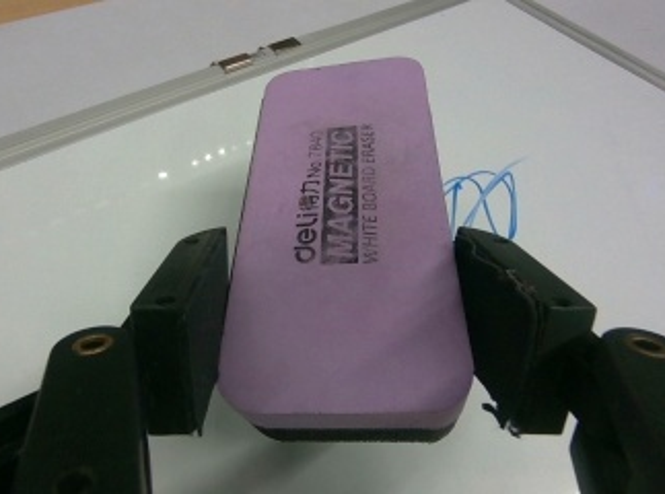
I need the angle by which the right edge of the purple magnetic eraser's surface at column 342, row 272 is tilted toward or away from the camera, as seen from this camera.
Toward by 1 degree
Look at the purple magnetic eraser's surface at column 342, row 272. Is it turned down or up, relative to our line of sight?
Up
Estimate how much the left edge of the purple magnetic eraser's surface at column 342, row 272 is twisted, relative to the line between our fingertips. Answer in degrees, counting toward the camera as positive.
-6
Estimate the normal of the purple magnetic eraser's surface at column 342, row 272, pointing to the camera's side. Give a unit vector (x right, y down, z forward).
(-0.04, -0.52, -0.85)
